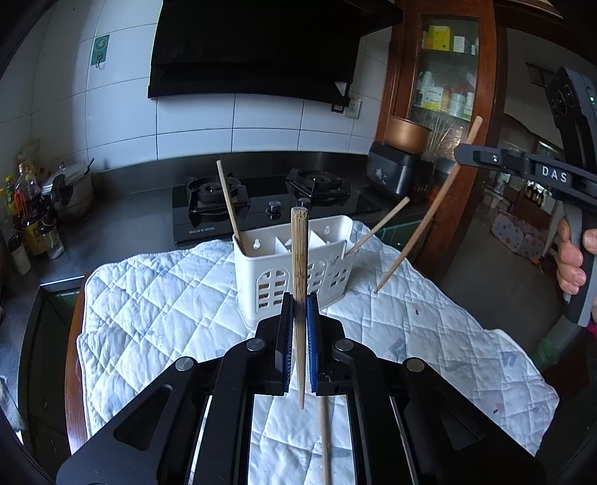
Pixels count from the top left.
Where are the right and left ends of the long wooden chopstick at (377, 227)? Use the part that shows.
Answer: (408, 198) and (345, 256)
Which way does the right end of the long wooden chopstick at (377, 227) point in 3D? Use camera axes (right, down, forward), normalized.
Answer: [0.37, -0.50, -0.78]
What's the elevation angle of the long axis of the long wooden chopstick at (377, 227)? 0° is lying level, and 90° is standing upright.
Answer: 63°.
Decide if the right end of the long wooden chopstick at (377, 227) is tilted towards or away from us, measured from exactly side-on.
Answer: Towards.
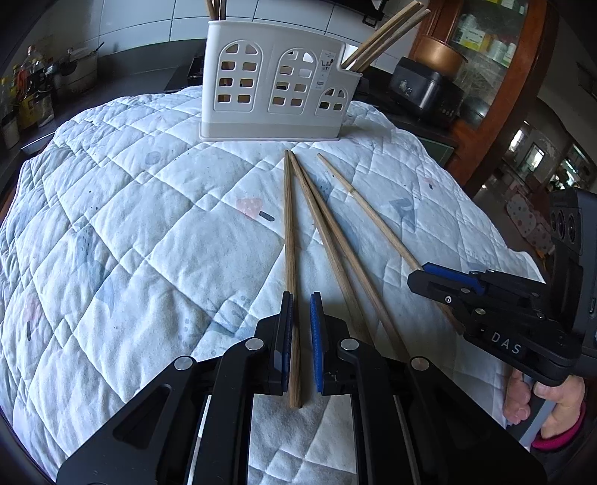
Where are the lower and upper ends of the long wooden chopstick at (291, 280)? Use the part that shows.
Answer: (299, 408) and (286, 150)
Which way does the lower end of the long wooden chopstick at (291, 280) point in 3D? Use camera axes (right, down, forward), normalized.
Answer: [0.06, 0.78, -0.63]
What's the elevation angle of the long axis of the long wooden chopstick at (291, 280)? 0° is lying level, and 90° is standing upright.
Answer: 1°.
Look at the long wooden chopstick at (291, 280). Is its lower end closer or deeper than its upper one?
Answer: Closer.
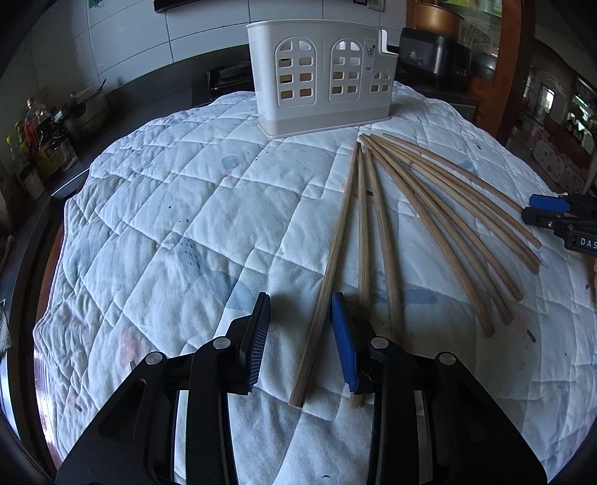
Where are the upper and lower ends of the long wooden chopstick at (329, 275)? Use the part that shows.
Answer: (357, 141) and (293, 406)
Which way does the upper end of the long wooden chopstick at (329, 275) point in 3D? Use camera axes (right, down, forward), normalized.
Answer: [0.27, -0.77, 0.58]
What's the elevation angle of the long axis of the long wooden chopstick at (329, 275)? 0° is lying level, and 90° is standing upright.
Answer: 1°.
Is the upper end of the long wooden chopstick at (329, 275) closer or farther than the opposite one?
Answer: Farther.
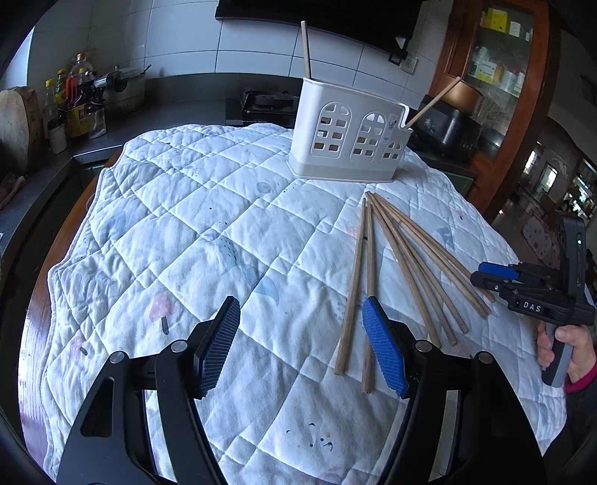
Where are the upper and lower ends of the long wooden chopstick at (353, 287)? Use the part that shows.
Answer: (363, 198) and (338, 374)
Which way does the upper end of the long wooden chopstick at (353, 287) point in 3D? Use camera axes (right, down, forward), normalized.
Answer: [0.27, -0.65, 0.71]
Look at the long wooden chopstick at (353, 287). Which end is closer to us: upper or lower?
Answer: Lower.
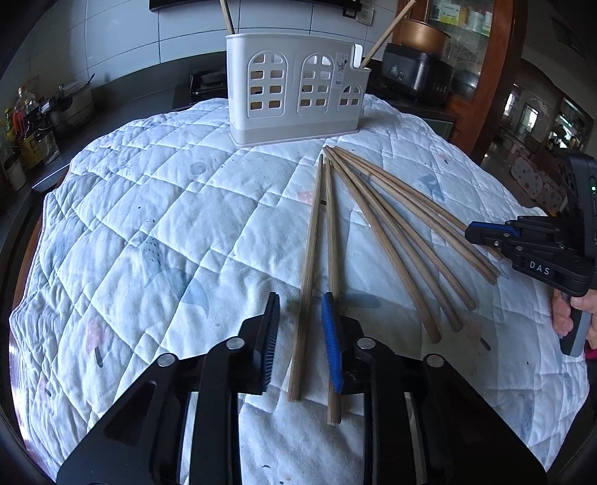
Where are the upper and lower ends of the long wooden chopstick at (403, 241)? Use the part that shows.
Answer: (336, 158) and (460, 330)
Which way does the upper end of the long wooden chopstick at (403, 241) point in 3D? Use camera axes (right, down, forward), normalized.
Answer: [-0.34, -0.74, 0.58]
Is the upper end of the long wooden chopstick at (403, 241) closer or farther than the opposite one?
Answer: Farther.
